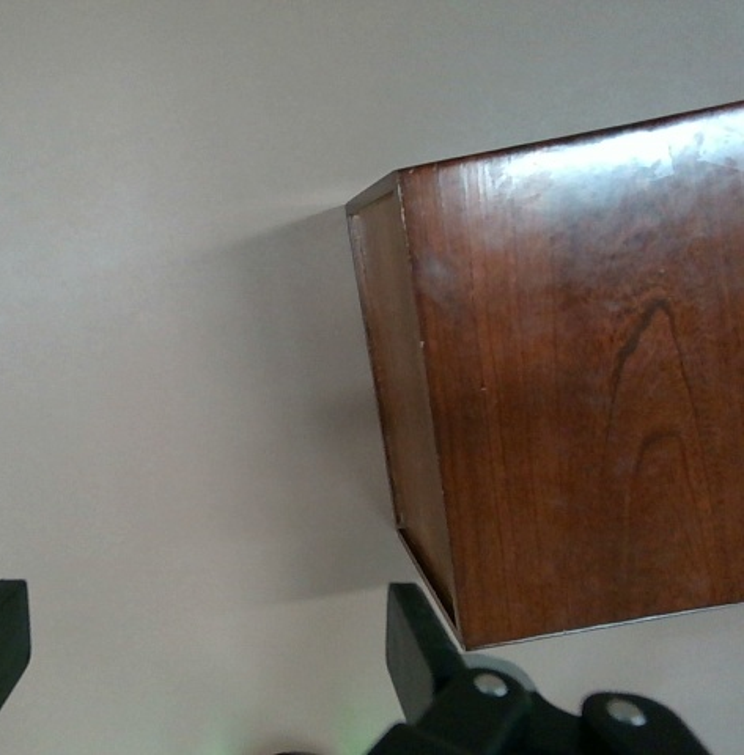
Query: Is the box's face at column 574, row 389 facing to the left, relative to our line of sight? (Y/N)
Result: N
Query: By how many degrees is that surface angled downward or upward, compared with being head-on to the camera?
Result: 12° down
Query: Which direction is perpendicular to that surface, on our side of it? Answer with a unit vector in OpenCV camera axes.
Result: (0.19, 0.16, -0.97)
